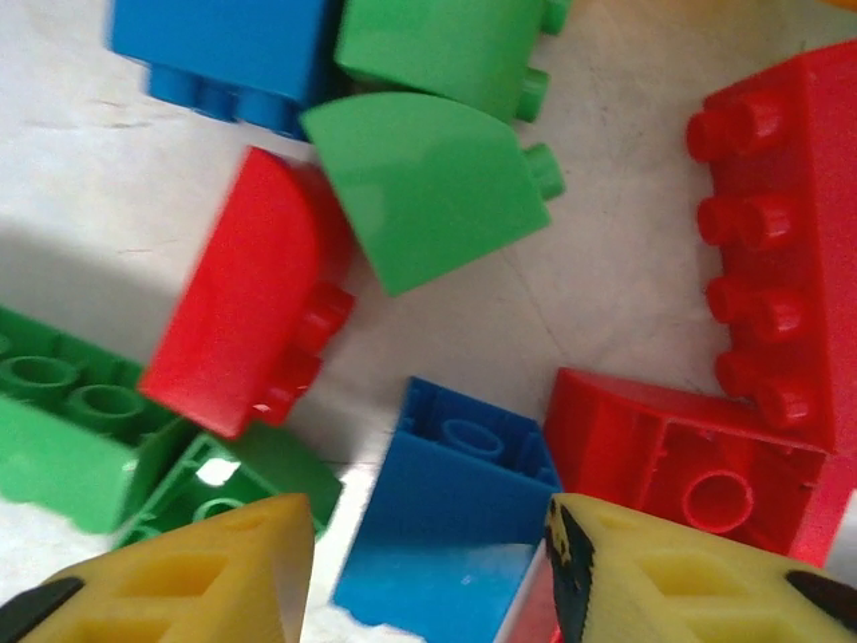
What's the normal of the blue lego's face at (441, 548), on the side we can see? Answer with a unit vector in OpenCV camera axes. (-0.05, 0.20, -0.98)
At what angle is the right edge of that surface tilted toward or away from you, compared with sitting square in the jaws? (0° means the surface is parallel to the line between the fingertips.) toward me by 3°
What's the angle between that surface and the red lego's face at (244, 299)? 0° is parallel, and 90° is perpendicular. 1°
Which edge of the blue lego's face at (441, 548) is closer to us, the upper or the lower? the upper edge
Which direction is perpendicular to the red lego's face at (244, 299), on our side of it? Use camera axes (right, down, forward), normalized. (-0.03, 0.21, -0.98)
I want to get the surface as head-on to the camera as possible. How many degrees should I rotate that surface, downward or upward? turn it upward by 11°
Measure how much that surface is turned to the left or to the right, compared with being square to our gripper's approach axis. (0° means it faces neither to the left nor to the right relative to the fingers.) to the left by 2°
